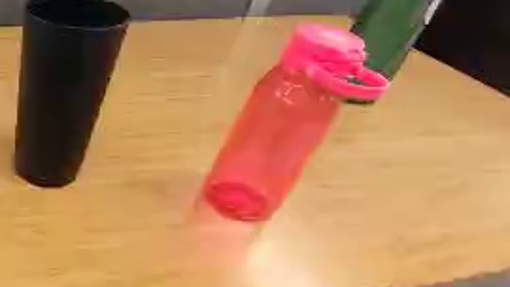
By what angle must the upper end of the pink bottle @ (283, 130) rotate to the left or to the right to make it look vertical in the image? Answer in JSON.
{"turn": "left", "degrees": 33}

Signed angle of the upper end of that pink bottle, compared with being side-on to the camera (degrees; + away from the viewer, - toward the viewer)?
-24

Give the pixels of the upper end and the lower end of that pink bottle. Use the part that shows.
(347, 31) and (226, 215)

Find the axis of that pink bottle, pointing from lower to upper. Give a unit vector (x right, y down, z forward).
x=0.41, y=-0.80, z=-0.44

